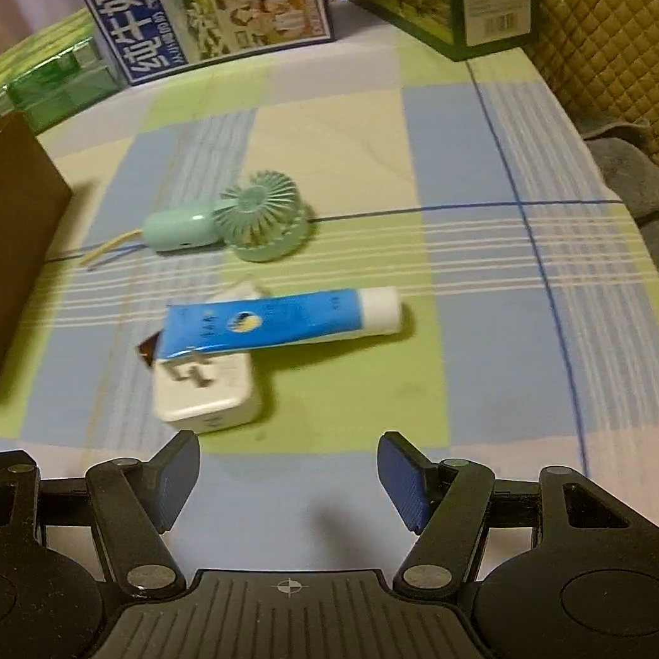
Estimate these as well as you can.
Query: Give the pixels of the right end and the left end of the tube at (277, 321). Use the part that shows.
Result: (401, 308) and (153, 335)
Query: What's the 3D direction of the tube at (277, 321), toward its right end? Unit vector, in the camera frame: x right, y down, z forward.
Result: (0.99, -0.10, -0.09)
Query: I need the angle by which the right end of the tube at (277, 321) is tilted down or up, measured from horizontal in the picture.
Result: Up by 6 degrees.
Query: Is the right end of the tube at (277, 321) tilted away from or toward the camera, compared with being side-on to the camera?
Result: Toward.
